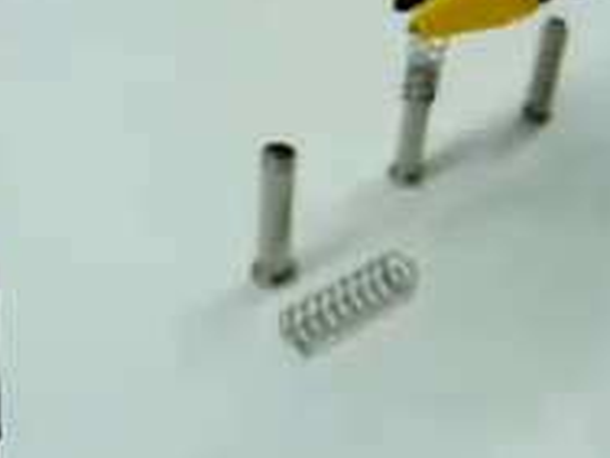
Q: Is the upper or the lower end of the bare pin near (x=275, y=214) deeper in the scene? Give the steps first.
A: Ends: upper (x=278, y=141); lower (x=273, y=288)
Axis, lower to upper (right, down, forward): x=0.05, y=-0.73, z=-0.68
Result: lower
